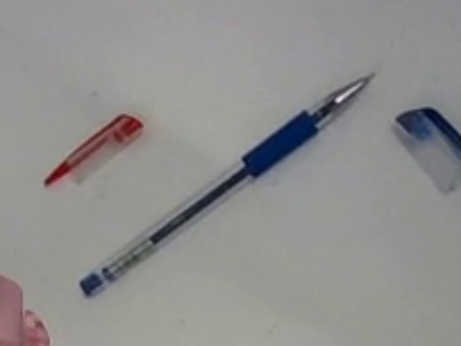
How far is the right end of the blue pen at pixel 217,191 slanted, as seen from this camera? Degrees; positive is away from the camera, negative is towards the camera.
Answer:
-7
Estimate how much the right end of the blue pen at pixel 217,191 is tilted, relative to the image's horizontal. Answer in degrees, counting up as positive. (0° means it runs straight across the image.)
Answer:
36
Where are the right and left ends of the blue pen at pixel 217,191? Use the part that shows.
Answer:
372,77 and 82,290
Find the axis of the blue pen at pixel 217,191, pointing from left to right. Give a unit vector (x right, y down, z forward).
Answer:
[0.82, -0.56, -0.11]
